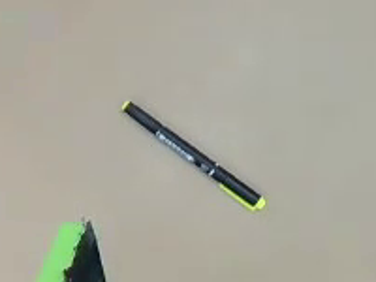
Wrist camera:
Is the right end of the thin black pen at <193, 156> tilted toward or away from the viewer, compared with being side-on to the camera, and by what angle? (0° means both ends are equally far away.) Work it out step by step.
Ends: right <263, 208>; left <124, 104>
Axis, left to right (right, down, forward): [0.80, 0.60, 0.00]
Result: 1 degree away
